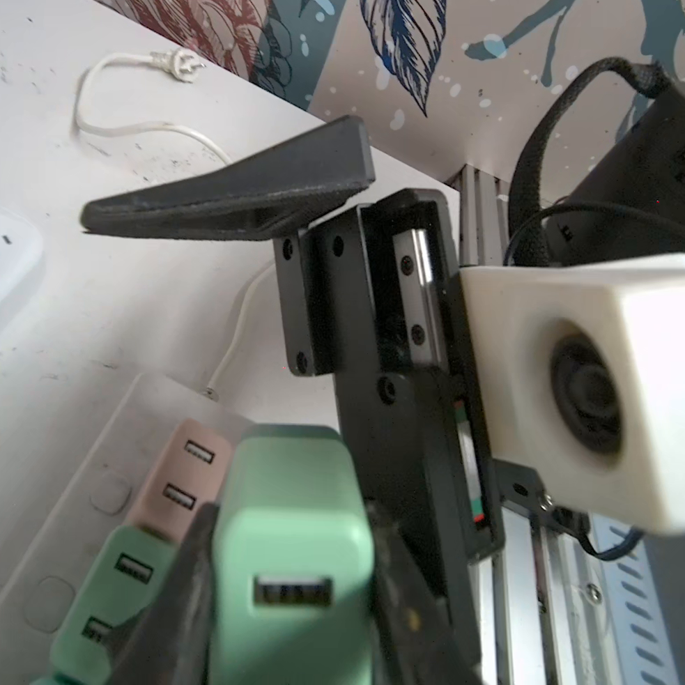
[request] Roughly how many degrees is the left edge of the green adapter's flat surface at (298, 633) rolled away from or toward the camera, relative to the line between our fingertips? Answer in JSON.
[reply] {"direction": "toward", "degrees": 1}
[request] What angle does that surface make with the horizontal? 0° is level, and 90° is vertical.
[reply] 47 degrees
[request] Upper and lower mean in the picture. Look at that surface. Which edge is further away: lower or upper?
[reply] The lower edge
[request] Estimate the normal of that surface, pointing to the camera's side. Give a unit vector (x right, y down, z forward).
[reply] [0.15, 0.18, -0.97]
